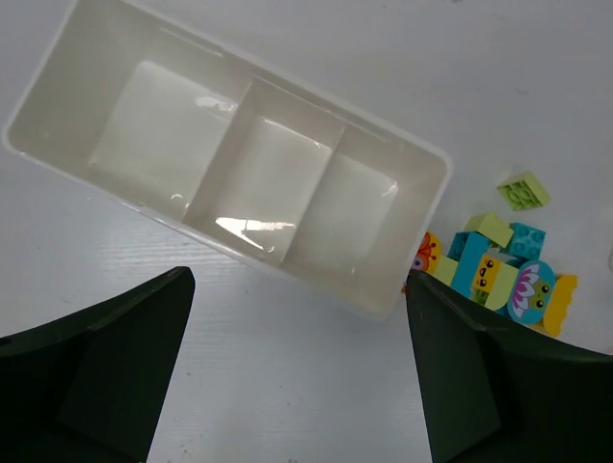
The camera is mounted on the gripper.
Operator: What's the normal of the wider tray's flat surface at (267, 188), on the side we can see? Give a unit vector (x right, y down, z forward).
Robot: x=0.06, y=-0.05, z=-1.00
